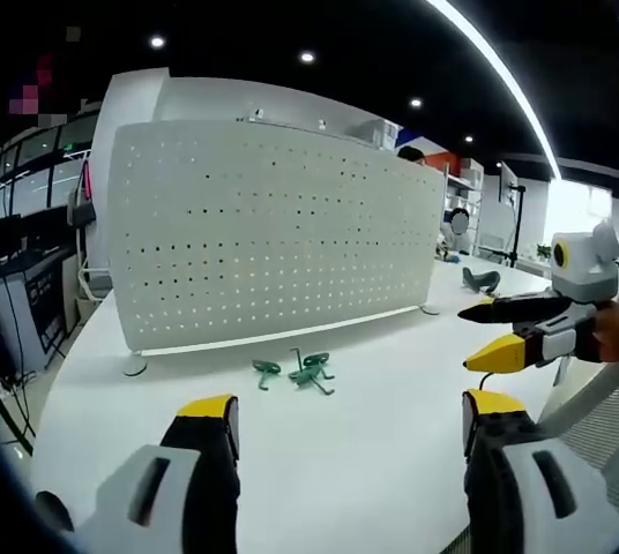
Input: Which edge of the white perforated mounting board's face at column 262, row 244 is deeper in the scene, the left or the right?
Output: Right
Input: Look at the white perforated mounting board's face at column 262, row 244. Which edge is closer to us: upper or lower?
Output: Upper
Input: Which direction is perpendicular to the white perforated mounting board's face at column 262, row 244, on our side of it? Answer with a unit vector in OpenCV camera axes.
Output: x=0.43, y=0.28, z=-0.86
